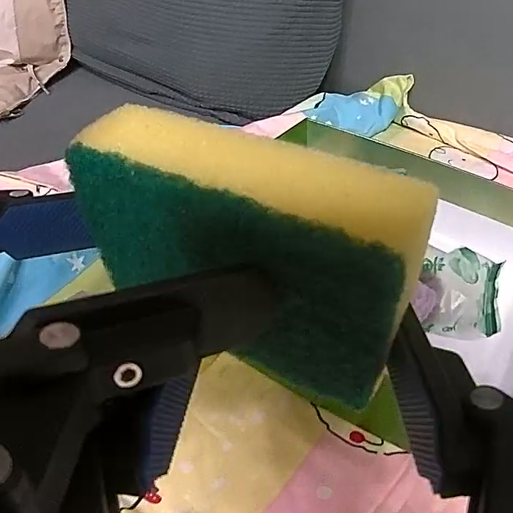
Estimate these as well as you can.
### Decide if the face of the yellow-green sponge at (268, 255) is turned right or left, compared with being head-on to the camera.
left

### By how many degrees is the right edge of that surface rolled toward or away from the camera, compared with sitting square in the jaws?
26 degrees toward

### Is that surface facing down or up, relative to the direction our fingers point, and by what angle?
20 degrees down

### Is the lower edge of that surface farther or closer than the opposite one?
farther

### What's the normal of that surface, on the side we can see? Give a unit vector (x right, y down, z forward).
[-0.50, 0.61, -0.62]

